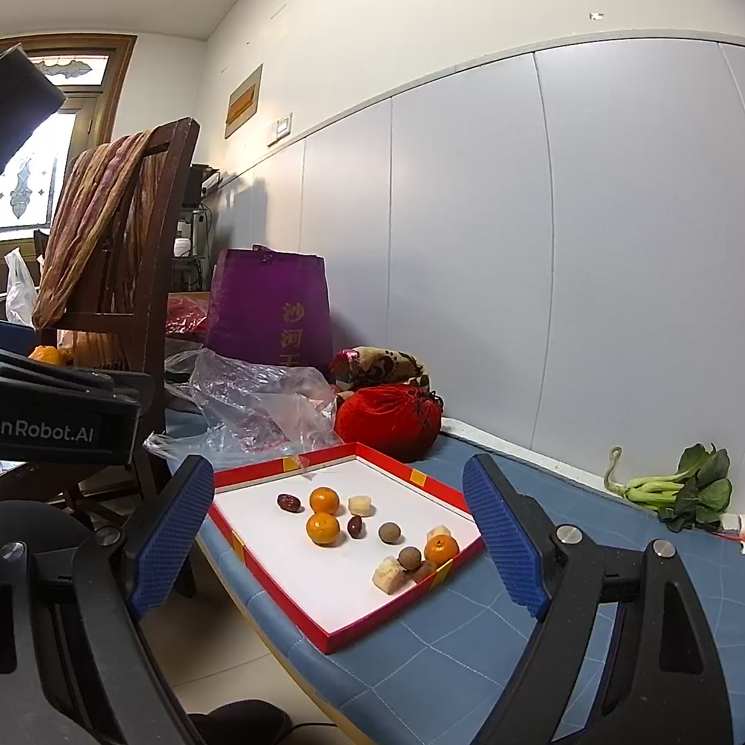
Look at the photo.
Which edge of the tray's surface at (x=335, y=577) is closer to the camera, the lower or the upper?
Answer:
lower
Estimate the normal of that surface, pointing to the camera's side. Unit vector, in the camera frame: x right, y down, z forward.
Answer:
(0.10, -0.97, -0.22)
